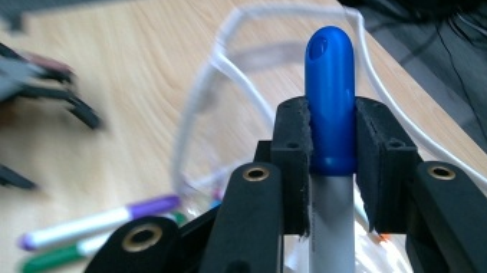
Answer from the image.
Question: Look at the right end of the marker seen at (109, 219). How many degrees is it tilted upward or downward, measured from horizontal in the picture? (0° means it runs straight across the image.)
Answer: Up by 16°

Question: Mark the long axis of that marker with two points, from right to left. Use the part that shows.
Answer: (178, 199) and (18, 246)

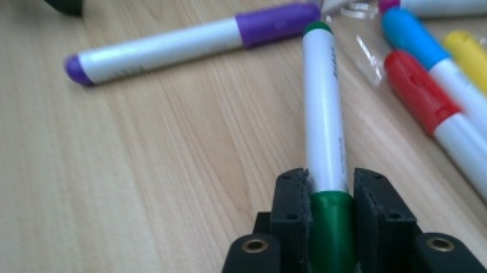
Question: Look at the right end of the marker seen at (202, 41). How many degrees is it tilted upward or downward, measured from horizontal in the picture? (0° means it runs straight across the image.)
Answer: Up by 13°

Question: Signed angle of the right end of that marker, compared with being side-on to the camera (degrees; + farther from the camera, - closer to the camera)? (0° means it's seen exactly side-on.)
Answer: -4

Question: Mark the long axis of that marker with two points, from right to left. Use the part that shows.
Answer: (319, 15) and (67, 73)

